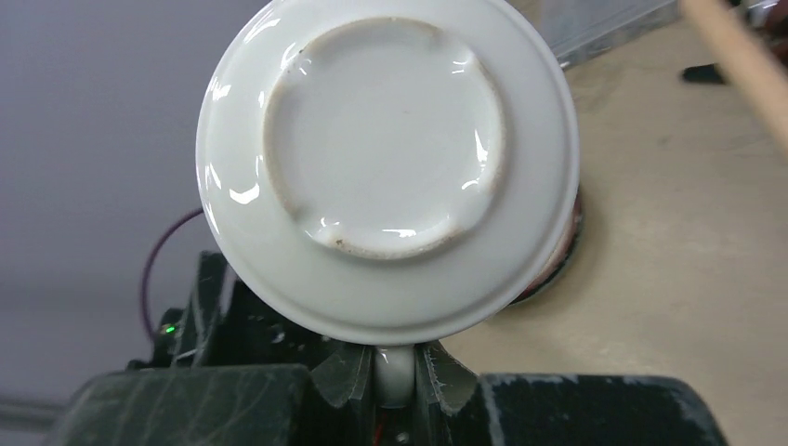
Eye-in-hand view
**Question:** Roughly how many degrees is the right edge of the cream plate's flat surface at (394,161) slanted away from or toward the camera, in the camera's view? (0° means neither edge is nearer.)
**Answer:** Toward by 1 degree.

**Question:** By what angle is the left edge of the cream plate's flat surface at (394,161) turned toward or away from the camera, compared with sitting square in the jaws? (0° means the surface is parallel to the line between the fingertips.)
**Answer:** Away by 1 degree.

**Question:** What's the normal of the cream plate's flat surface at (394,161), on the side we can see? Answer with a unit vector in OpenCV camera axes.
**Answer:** x=-0.02, y=0.03, z=-1.00

